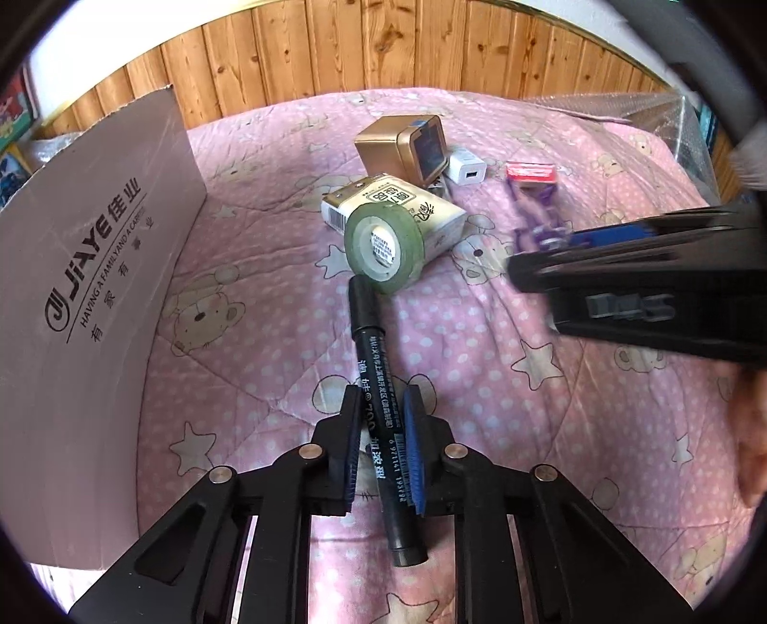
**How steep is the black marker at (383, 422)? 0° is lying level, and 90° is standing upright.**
1 degree

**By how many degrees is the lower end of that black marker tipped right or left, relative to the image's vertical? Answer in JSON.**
{"direction": "right", "degrees": 10}

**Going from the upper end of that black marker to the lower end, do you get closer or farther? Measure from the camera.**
closer

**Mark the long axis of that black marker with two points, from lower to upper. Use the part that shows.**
(411, 566) and (357, 275)

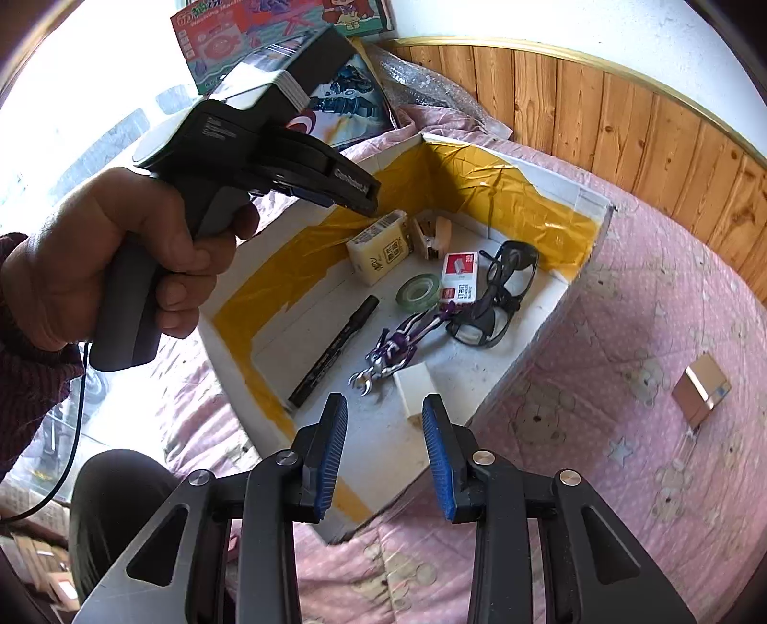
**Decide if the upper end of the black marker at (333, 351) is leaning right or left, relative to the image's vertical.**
right

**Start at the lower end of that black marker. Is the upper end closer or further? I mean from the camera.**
further

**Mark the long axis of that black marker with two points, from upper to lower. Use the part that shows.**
(375, 296) and (291, 406)

